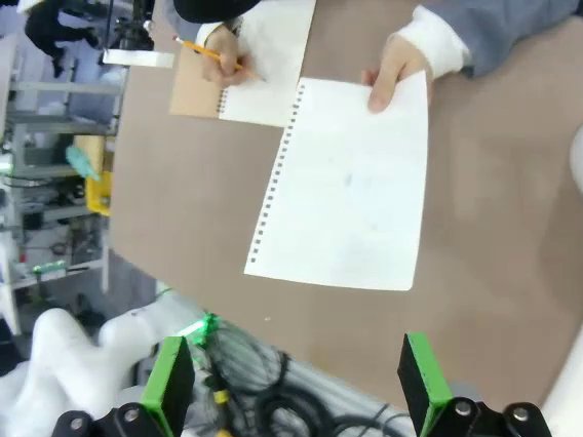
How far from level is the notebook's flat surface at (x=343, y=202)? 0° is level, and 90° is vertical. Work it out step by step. Normal (right, down, forward): (-0.29, -0.46, -0.84)
Up: (-0.54, 0.10, -0.83)
Result: 36°
